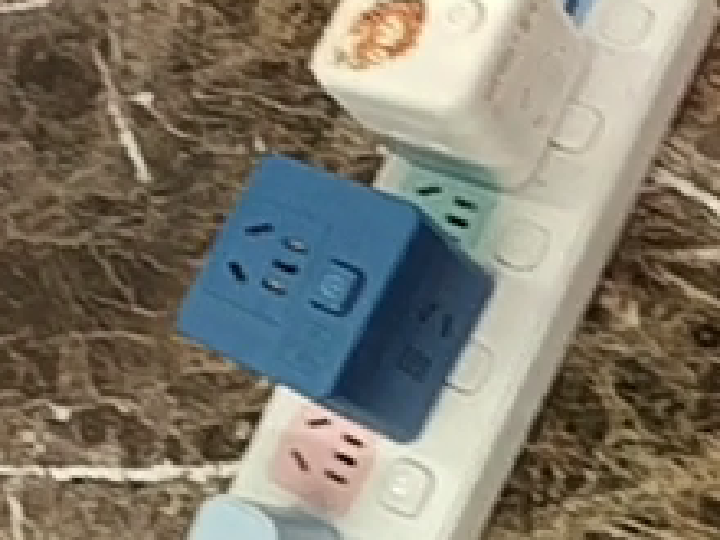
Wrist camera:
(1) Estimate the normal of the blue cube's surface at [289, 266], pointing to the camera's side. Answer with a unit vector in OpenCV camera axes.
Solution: x=-0.44, y=-0.35, z=-0.83
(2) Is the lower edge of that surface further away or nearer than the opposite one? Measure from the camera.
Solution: Nearer
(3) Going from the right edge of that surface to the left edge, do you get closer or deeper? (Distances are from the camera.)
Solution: Deeper
